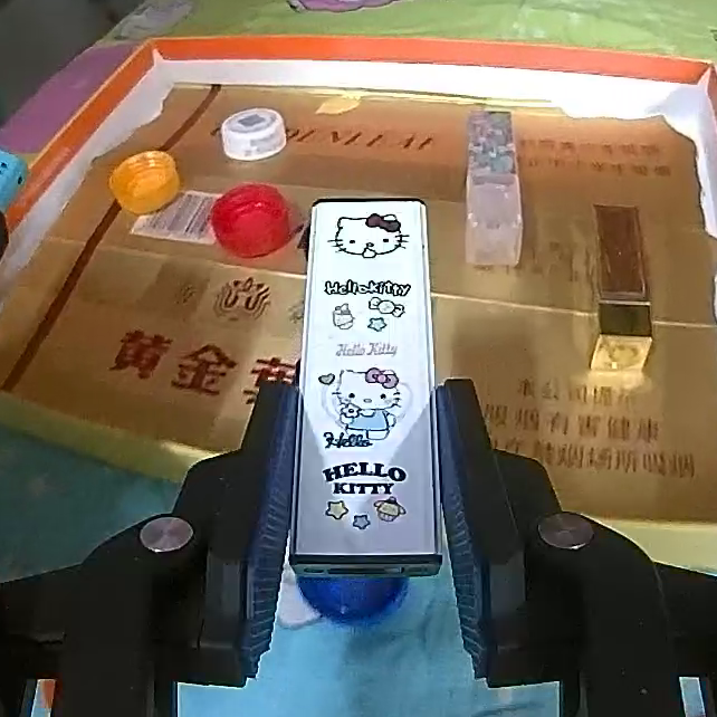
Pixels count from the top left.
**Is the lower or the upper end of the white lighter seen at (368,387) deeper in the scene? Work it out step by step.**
Ends: upper (368,199); lower (368,575)
Axis, lower to upper (right, down, forward): x=0.01, y=-0.87, z=0.49
Result: Upper

